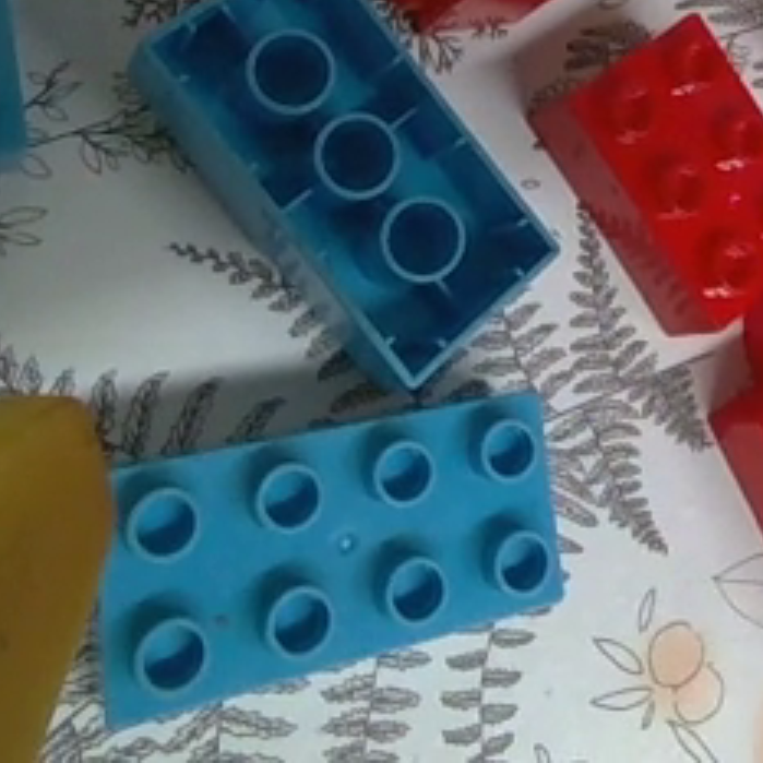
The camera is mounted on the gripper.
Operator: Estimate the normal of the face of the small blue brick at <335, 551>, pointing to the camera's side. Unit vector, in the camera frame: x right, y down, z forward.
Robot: (0.26, -0.01, -0.96)
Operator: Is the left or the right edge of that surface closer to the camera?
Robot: The left edge
